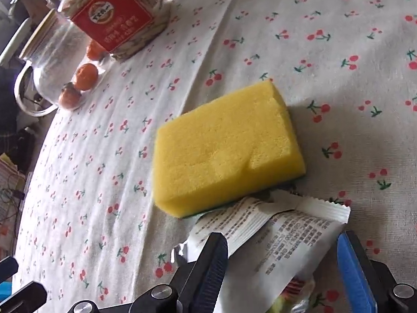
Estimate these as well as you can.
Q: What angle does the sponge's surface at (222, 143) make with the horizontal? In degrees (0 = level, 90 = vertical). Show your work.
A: Normal (right, down, forward): x=-0.49, y=-0.45, z=-0.74
Up: x=-0.54, y=-0.38, z=-0.75
Result: 5 deg
